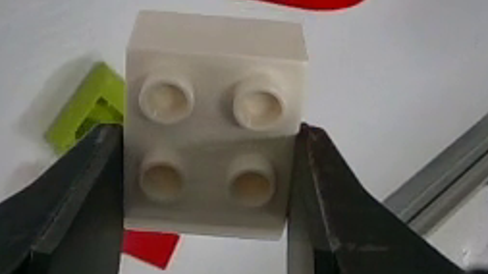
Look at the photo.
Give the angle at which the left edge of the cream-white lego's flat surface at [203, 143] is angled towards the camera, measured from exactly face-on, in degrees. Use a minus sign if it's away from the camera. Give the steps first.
Normal (right, down, forward): x=0.00, y=0.43, z=-0.90
Result: -3
